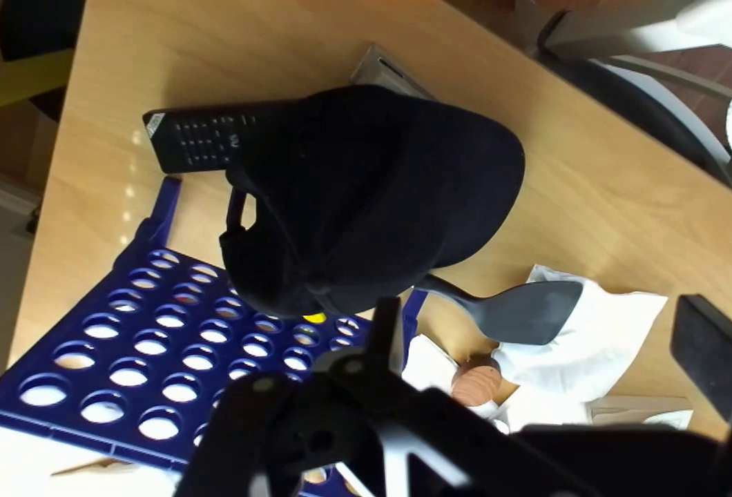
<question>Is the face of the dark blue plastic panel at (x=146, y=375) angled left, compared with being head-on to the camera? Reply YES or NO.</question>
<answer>NO</answer>
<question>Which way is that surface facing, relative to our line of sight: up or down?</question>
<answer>Up</answer>
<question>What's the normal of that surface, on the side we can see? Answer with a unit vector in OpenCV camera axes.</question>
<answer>[0.45, -0.78, -0.43]</answer>
